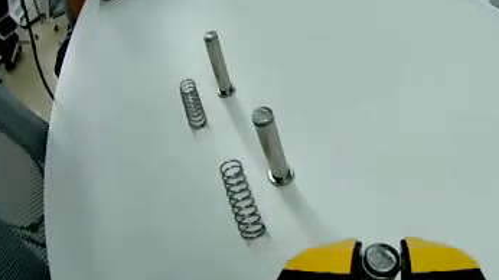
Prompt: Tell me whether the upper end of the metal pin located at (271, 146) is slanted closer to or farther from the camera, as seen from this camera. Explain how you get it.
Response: Ends: upper (260, 106); lower (284, 185)
Axis, lower to upper (right, down, forward): x=-0.23, y=-0.63, z=-0.75
Result: Closer.

